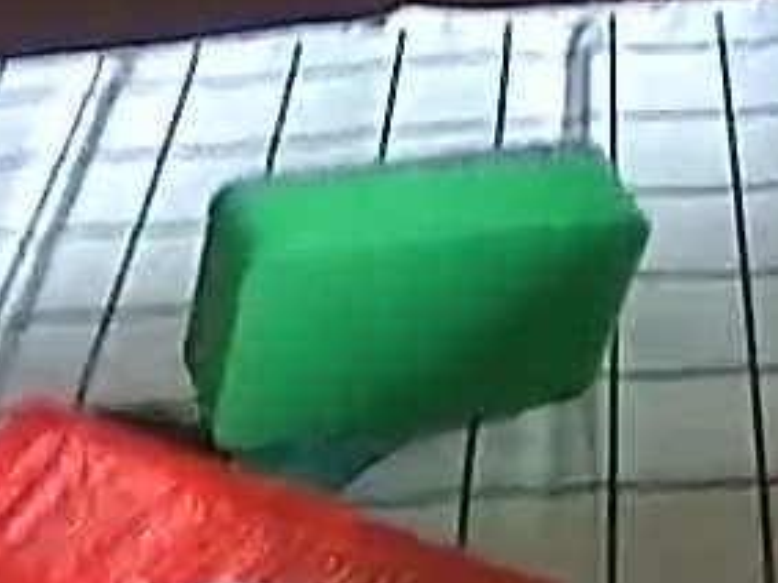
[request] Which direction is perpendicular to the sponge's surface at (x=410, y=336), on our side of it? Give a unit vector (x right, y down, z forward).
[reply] (0.34, 0.67, -0.67)
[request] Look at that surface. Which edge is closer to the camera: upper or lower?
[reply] upper
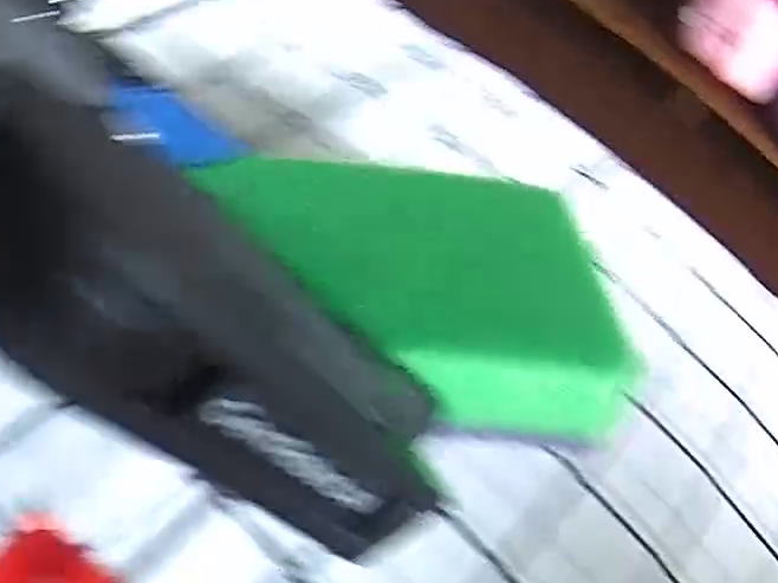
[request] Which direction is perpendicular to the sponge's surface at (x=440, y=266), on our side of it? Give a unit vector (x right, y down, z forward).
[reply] (0.20, -0.70, -0.69)
